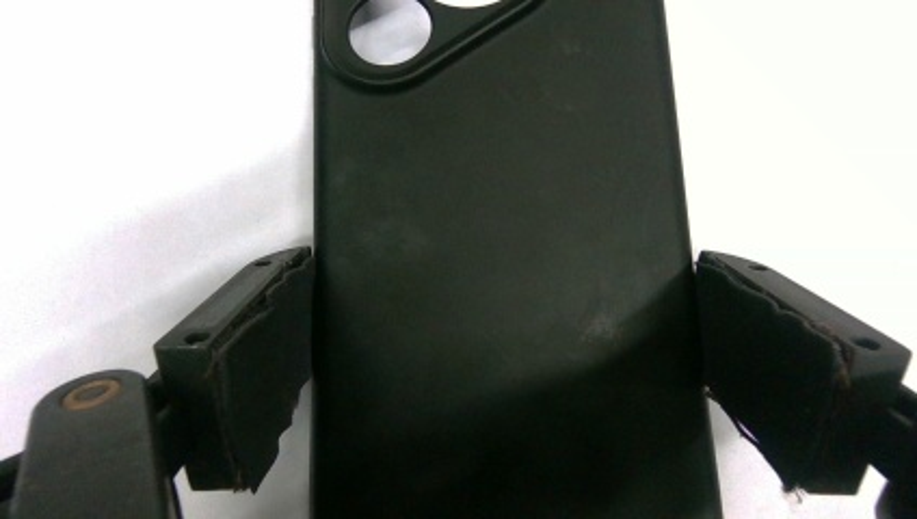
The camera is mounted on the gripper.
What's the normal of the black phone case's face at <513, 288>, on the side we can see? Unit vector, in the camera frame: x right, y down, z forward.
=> x=-0.02, y=-0.12, z=-0.99
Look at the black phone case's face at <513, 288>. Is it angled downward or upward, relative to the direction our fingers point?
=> Up
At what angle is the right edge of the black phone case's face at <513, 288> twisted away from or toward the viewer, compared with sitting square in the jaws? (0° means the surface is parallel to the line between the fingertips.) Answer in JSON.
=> {"direction": "toward", "degrees": 1}
